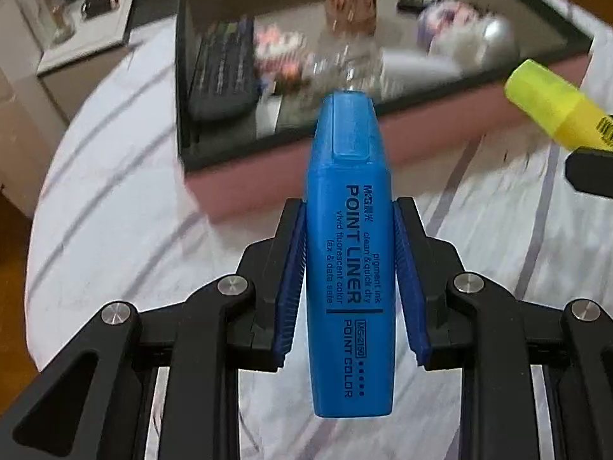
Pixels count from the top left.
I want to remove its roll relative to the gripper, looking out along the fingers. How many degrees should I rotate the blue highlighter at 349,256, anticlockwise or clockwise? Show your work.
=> Ends: upper 345,90; lower 353,418
Axis, lower to upper (right, down, forward): x=0.01, y=-0.98, z=0.19
Fingers: x=0.08, y=-0.54, z=0.84
Result: turn it clockwise by 2°
